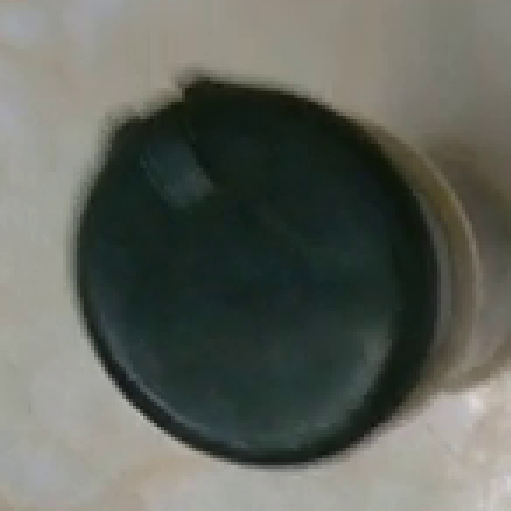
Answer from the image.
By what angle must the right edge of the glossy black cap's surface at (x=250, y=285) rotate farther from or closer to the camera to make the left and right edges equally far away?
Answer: turn it farther from the camera by 16 deg
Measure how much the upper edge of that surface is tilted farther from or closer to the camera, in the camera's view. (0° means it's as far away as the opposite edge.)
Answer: closer to the camera by 1 deg
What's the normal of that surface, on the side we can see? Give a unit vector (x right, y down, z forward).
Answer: [-0.26, 0.00, -0.96]
